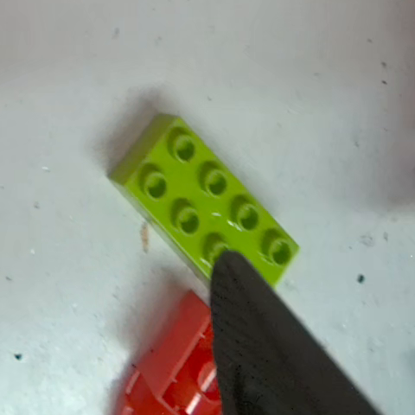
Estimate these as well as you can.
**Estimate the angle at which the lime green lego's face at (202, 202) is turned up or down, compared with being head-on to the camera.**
Down by 7 deg.

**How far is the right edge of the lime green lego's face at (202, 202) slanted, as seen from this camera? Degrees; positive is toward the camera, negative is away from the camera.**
-27

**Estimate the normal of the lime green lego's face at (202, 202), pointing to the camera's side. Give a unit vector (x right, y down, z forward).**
x=0.46, y=0.11, z=-0.88

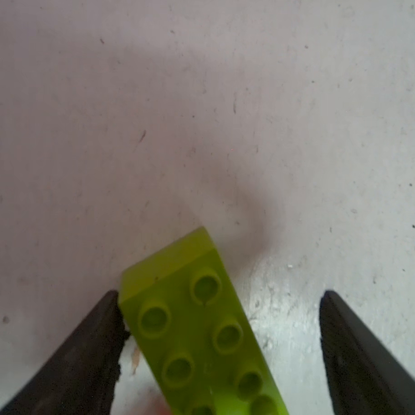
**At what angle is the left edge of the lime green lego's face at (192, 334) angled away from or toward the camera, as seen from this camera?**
Toward by 11 deg.

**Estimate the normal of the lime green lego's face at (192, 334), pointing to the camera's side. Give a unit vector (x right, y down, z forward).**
x=0.20, y=0.22, z=-0.95

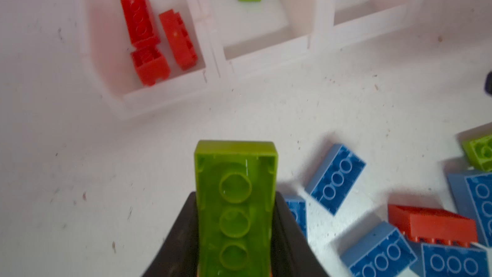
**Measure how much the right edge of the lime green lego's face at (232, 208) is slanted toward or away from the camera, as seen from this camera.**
0 deg.

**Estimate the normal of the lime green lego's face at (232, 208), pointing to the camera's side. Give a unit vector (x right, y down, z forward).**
x=0.05, y=0.35, z=-0.94

